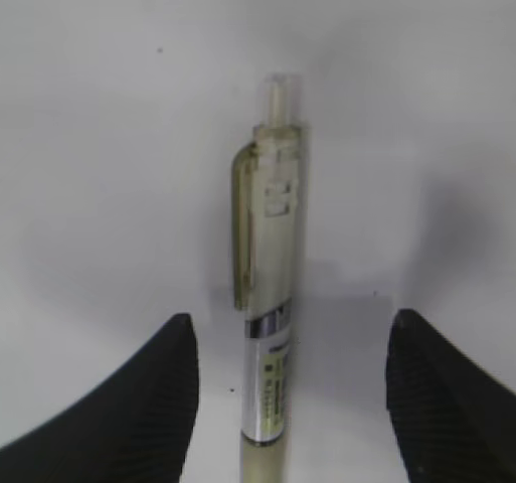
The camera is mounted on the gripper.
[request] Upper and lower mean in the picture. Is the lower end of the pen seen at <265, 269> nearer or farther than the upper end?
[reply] farther
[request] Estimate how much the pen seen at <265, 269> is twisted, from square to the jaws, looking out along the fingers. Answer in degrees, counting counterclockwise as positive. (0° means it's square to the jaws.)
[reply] -2
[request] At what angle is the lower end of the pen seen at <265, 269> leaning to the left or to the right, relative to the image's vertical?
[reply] to the left by 2°
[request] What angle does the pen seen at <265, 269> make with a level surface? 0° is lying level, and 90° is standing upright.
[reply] 2°
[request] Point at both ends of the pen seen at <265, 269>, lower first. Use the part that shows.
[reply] <259, 482> and <271, 75>
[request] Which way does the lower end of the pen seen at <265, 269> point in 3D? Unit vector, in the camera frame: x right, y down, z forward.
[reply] [-0.02, 0.93, 0.37]
